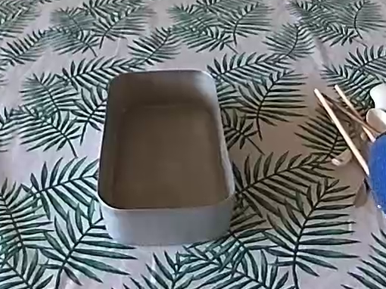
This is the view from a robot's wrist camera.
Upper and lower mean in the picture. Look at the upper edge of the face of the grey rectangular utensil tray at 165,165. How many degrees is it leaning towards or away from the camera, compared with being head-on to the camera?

away by 43°

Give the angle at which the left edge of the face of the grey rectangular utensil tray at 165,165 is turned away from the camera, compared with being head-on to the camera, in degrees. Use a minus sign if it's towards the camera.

3

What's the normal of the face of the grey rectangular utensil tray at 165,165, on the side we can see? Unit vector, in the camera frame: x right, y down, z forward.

(-0.01, -0.71, -0.70)

